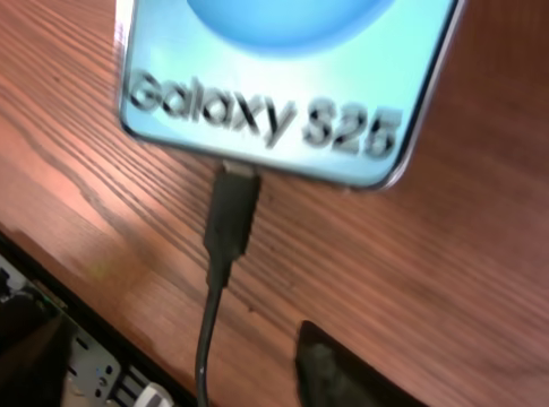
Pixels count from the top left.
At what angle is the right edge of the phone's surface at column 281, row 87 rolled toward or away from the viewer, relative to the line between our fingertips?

18° toward

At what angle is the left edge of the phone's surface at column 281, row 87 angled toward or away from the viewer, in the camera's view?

4° away

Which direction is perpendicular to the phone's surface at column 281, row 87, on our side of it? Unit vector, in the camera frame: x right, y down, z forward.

x=-0.09, y=0.24, z=-0.97

